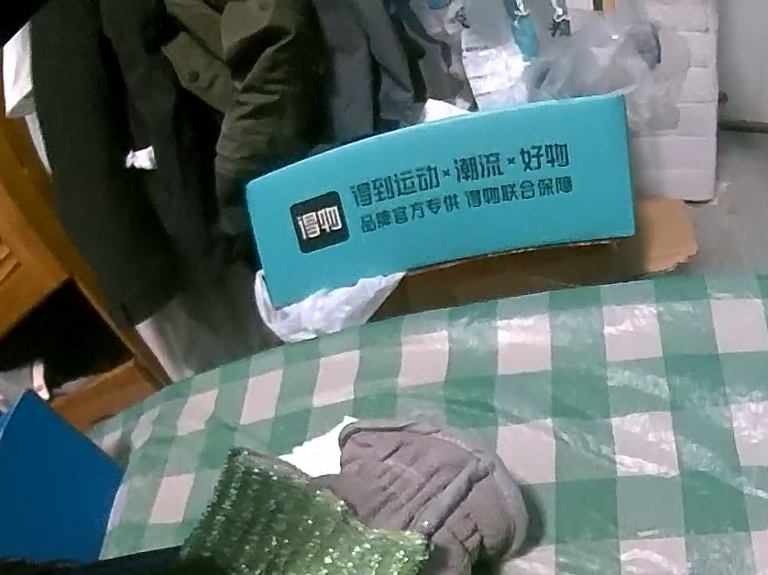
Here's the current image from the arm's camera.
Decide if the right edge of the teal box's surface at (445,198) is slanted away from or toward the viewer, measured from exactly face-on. Toward.
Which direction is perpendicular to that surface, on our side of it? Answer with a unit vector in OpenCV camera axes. [-0.26, 0.29, -0.92]
